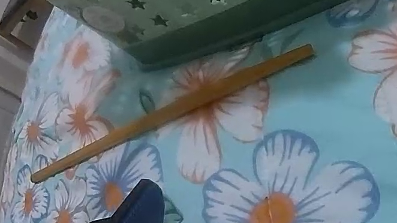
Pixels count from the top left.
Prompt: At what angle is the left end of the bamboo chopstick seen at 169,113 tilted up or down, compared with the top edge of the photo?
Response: 25 degrees down

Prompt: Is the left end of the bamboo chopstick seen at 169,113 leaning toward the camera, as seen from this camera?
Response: no

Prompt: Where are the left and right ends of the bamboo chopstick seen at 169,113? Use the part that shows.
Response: 31,180 and 312,48

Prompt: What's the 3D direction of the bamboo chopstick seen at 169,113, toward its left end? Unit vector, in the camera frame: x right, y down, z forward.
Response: x=-0.77, y=0.34, z=0.54

